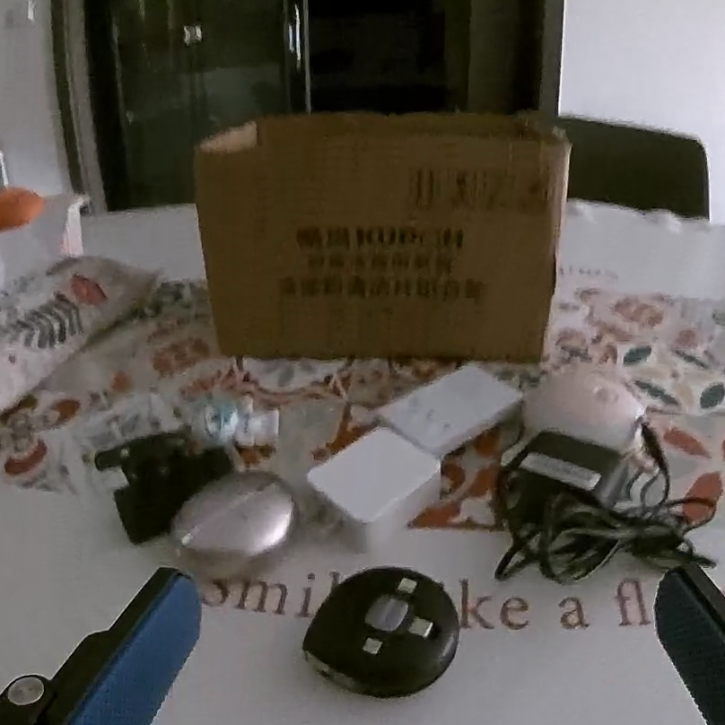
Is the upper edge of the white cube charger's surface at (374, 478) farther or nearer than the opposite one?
farther

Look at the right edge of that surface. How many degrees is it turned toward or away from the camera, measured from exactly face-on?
5 deg toward the camera

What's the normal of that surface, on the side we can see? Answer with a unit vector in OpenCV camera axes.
x=-0.06, y=-0.85, z=-0.53

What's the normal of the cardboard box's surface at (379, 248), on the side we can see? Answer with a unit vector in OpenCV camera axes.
x=-0.11, y=0.54, z=-0.84

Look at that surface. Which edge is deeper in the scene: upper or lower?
the lower edge

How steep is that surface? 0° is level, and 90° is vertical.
90 deg

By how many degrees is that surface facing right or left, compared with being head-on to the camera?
5 deg left

